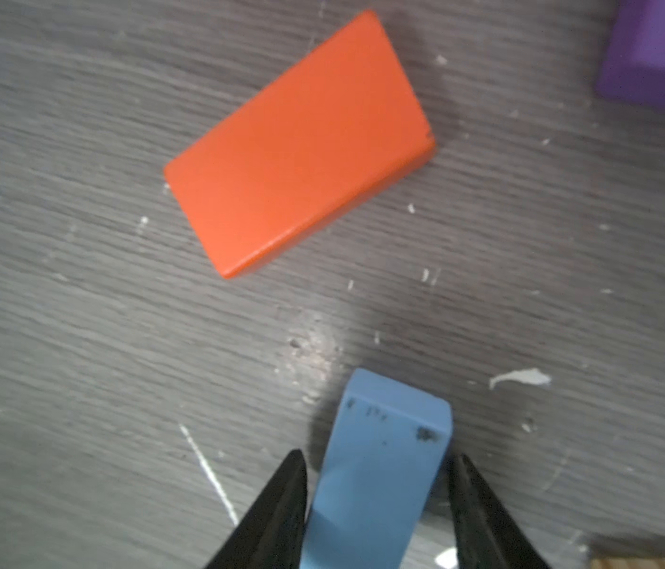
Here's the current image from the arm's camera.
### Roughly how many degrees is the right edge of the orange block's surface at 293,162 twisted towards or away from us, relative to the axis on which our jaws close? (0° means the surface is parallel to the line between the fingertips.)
Towards us by 8°

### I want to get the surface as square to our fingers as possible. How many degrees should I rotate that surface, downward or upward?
Turn it downward by 16°

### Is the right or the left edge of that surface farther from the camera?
The left edge

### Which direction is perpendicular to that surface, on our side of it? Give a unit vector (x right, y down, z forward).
[-0.28, 0.17, -0.94]

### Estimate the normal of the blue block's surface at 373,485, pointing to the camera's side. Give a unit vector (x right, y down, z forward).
[-0.28, 0.14, -0.95]

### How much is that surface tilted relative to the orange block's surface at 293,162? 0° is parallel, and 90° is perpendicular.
2°

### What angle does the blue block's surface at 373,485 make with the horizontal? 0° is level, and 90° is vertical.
2°

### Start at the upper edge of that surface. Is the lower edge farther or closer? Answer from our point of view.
Farther

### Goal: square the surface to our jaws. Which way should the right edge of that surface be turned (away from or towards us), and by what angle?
Turn it away from us by 8°

